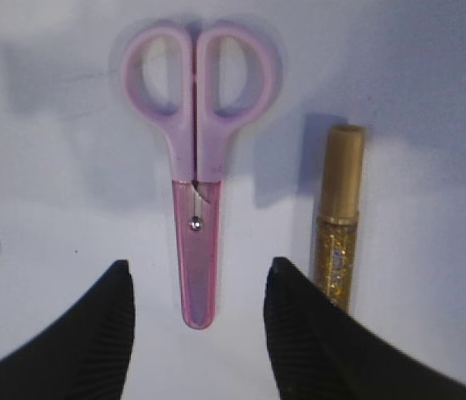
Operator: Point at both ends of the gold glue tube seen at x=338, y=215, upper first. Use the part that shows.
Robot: x=346, y=124 and x=330, y=309
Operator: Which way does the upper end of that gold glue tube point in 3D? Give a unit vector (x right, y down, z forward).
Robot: x=-0.02, y=-0.91, z=-0.41
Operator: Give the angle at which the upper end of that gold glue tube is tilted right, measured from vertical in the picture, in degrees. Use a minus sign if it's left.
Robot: 5
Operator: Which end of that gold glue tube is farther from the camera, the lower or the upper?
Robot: the lower end
